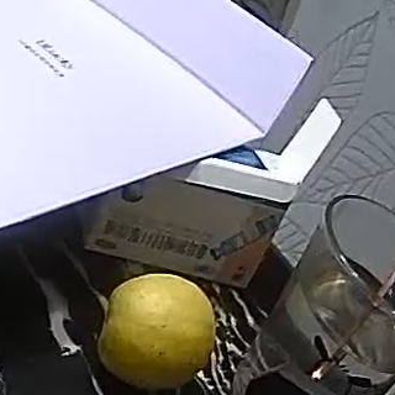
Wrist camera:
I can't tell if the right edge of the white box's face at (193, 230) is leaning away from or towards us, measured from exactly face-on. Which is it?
away
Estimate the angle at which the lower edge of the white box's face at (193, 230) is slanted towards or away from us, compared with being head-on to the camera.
away by 39°
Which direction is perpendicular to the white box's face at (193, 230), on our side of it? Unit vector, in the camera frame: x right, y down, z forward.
[0.21, 0.59, -0.78]
